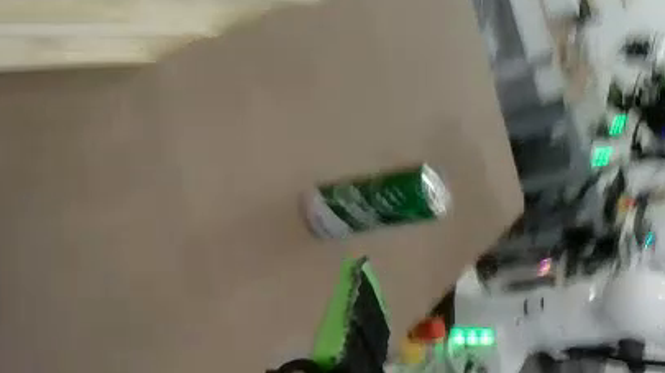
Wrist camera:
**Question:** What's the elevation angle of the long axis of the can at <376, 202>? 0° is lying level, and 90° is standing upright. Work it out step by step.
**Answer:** Ends: right <447, 187>; left <305, 218>
Axis, left to right (right, down, forward): (0.80, -0.19, -0.57)
Up: (0.80, -0.15, -0.57)
Result: 87 degrees

